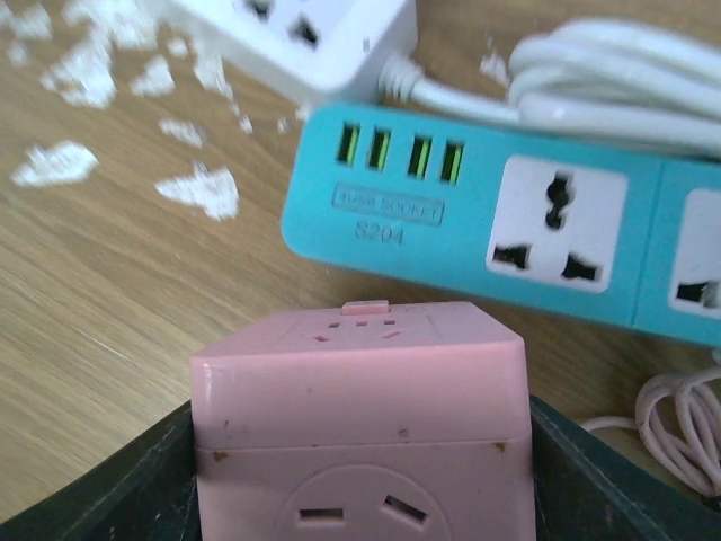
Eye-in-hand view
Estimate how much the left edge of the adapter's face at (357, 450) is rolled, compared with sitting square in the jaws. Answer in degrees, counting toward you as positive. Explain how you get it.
Normal (right, down, forward): [-0.06, 0.02, -1.00]
Line between the fingertips: [1.00, -0.01, -0.01]
Result: -3
